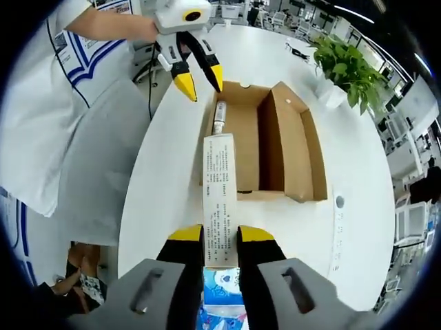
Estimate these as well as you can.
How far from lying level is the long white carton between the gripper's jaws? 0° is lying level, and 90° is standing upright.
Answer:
4°
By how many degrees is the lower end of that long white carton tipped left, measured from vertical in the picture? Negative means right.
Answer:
0
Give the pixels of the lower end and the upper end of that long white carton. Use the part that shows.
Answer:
(219, 267) and (219, 133)
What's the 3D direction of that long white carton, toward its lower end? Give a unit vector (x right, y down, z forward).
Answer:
[0.00, 0.95, -0.32]
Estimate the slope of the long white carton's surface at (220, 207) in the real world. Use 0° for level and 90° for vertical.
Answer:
10°
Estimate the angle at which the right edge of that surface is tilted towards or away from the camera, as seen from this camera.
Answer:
Towards by 7°
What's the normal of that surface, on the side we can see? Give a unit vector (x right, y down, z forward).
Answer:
[-0.12, -0.32, -0.94]
